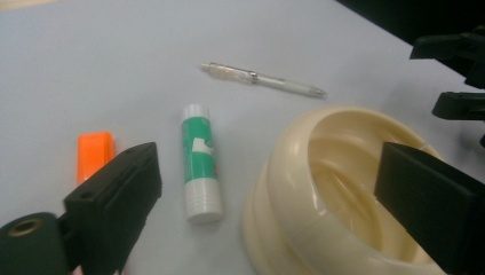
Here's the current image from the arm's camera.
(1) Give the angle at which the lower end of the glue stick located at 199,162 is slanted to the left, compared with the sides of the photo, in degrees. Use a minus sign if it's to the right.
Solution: -5
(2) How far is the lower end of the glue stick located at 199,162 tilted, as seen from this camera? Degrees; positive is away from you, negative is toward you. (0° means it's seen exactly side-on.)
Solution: -29
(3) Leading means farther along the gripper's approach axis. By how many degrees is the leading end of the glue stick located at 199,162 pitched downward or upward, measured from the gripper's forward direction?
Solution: up by 40°
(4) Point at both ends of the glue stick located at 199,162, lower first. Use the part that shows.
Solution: 204,223 and 194,104
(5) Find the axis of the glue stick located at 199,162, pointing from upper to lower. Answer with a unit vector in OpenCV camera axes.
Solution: (0.17, 0.83, -0.53)
